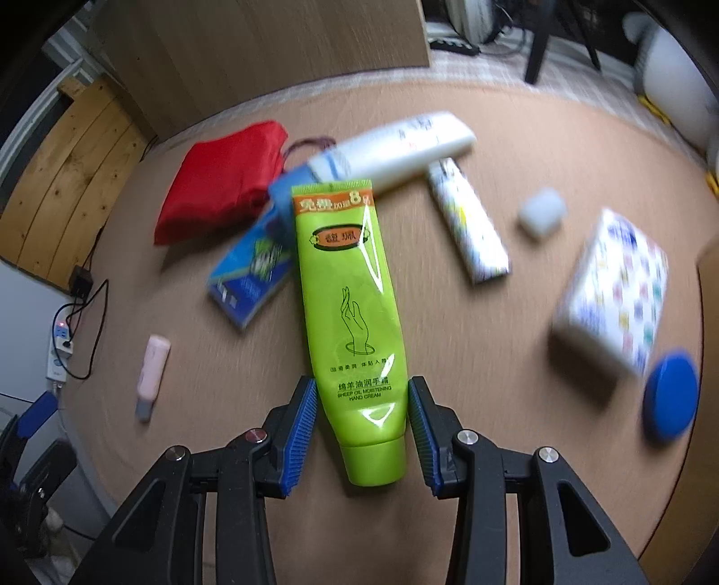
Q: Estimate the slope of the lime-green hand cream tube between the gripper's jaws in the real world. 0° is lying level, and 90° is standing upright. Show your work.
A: Ends: upper x=330, y=178; lower x=380, y=486
Axis, lower to upper (right, down, forward): x=-0.16, y=-0.95, z=0.26
Up: x=-0.29, y=-0.35, z=-0.89
Result: 9°
